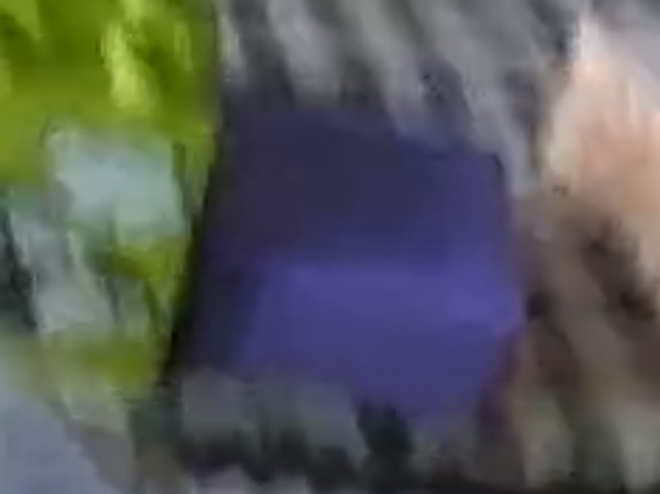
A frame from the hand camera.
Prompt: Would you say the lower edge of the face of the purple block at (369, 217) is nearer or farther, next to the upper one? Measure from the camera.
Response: nearer

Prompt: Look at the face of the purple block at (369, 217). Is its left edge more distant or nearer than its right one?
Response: nearer

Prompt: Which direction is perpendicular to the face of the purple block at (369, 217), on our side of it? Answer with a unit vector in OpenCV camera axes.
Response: (0.26, -0.75, -0.61)

